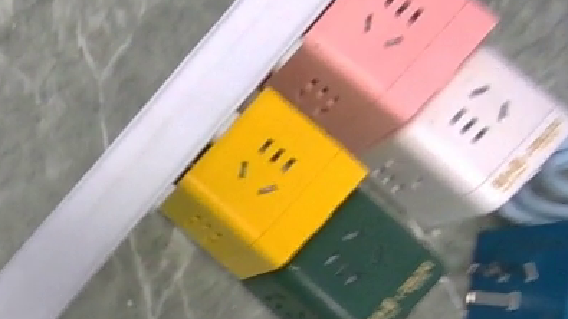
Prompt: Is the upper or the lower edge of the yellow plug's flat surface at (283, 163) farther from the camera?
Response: the upper edge

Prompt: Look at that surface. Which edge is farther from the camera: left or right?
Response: the right edge

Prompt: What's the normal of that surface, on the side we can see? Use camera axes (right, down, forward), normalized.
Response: x=0.36, y=-0.25, z=-0.90

